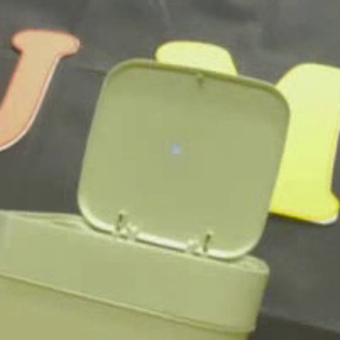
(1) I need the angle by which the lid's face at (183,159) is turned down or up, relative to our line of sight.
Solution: Up by 6 degrees.
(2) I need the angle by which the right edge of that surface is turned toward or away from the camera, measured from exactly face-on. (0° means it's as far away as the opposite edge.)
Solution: Toward the camera by 8 degrees.
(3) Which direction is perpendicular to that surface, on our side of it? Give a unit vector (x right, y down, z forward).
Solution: x=-0.16, y=-0.07, z=-0.98
